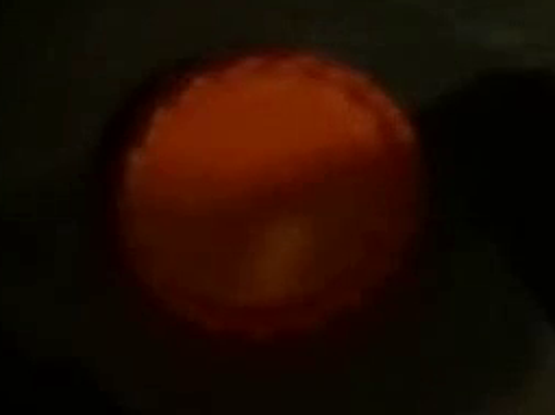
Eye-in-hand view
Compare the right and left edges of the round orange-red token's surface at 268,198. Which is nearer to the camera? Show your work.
Normal (right, down, forward): x=0.23, y=0.36, z=-0.90
Result: Left
